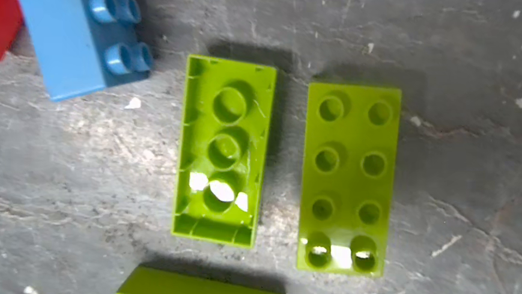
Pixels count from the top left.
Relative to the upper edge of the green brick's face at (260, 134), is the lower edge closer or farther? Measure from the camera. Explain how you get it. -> Normal (right, down, forward): (-0.15, 0.26, -0.96)
Result: Farther.
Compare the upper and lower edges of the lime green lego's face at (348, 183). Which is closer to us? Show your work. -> Normal (right, down, forward): (-0.16, 0.17, -0.97)
Result: Upper.
